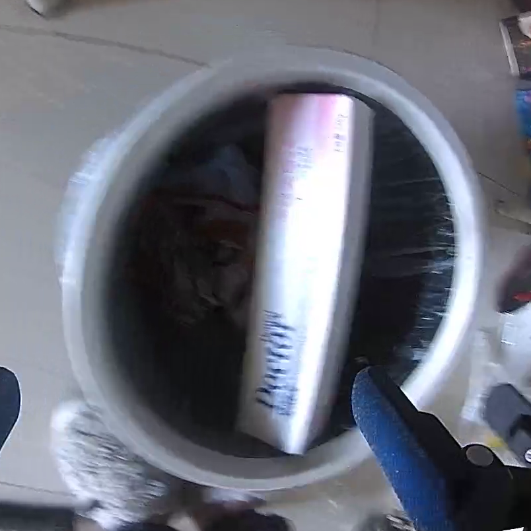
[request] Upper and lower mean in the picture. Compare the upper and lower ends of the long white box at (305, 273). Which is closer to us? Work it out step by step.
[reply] Ends: upper (320, 92); lower (274, 452)
Axis, lower to upper (right, down, forward): [0.10, -0.97, -0.23]
Result: The upper end.
